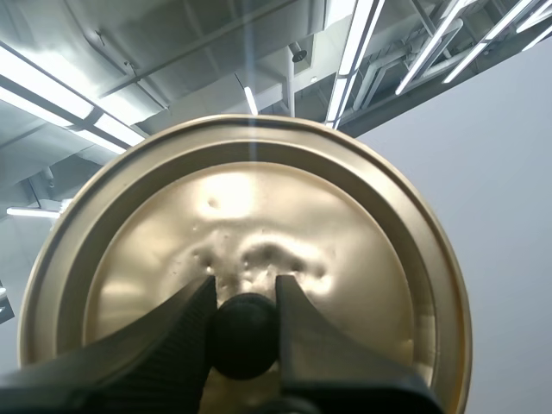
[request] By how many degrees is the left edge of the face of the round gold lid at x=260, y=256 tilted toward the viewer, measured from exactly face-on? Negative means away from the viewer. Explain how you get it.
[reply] Normal (right, down, forward): [-0.01, -0.20, -0.98]
Result: -3
